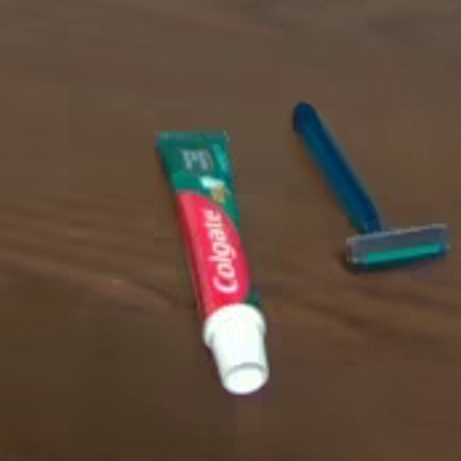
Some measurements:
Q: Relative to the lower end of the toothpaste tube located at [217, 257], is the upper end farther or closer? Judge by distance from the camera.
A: farther
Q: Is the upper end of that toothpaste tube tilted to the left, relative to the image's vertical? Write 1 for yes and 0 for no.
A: 1
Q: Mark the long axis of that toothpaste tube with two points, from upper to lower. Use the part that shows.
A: [188, 128] and [247, 393]
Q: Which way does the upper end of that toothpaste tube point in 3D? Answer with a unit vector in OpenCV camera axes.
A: [-0.17, -0.67, 0.72]
